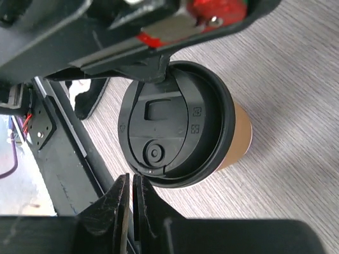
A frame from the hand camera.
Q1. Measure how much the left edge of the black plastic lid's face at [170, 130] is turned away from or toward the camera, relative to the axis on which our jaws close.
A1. 41 degrees away.

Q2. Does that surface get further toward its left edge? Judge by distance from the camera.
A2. Yes.

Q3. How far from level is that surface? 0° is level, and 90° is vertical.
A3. 3 degrees.

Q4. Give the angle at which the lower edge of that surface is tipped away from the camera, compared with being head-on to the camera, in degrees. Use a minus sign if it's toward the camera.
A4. -8

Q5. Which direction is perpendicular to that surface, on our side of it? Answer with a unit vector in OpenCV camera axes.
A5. [-0.55, -0.13, -0.83]

